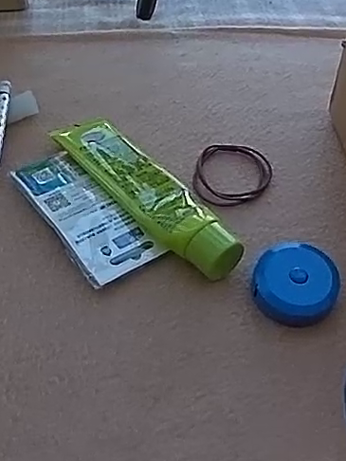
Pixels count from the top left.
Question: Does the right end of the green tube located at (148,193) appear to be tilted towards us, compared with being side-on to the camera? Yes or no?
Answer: yes

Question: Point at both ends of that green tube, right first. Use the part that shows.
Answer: (233,268) and (62,118)

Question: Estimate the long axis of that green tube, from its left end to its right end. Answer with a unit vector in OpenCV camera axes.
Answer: x=0.62, y=0.57, z=-0.54

